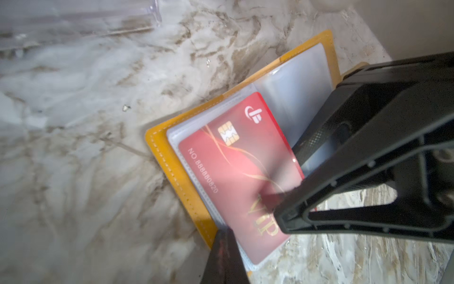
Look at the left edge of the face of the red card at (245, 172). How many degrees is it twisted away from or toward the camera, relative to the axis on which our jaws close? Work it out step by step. Normal (right, down, forward): [0.19, 0.03, -0.98]
Line between the fingertips: [1.00, 0.00, 0.03]
Result: Toward by 9°
